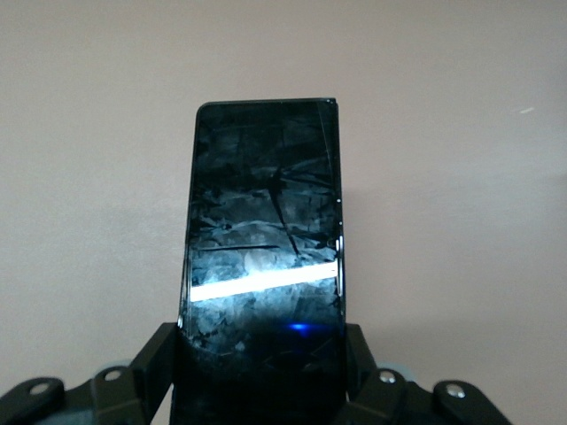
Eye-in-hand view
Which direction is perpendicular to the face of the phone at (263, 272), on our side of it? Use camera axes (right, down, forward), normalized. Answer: (-0.06, -0.28, -0.96)
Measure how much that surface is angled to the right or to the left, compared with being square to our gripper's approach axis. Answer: 4° to the left
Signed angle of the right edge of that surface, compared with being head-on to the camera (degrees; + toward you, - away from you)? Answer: 7
